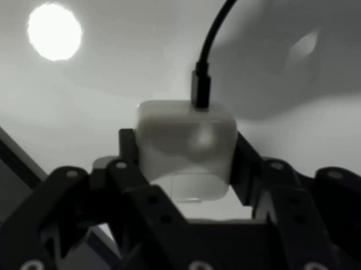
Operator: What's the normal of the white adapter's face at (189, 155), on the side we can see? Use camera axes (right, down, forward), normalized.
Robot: [0.17, 0.36, -0.92]
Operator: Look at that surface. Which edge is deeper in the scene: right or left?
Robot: Right
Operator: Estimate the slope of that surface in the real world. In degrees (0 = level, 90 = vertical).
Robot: 22°
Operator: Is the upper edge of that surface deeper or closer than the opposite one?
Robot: Closer
